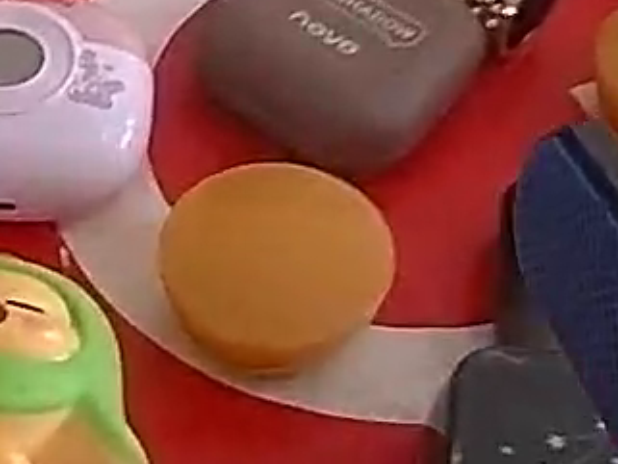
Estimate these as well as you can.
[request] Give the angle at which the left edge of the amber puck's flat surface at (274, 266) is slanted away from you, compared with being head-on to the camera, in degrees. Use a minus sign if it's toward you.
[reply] -9
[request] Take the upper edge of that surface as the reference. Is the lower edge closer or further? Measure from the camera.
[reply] closer
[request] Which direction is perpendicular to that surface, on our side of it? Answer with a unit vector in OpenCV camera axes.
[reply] [0.15, -0.56, -0.82]
